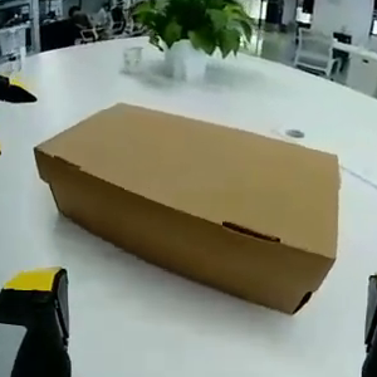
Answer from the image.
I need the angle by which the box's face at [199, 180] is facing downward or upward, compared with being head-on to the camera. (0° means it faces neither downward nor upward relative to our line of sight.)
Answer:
54 degrees up
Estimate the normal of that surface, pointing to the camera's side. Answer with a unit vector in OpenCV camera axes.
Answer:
x=0.03, y=-0.79, z=-0.62
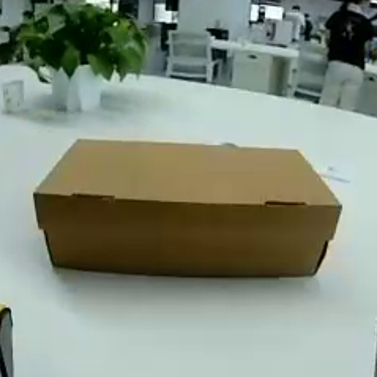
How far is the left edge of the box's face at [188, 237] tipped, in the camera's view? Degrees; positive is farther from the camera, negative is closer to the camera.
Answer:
-1
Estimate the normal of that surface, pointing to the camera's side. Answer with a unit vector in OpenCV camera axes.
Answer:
x=0.01, y=0.51, z=-0.86
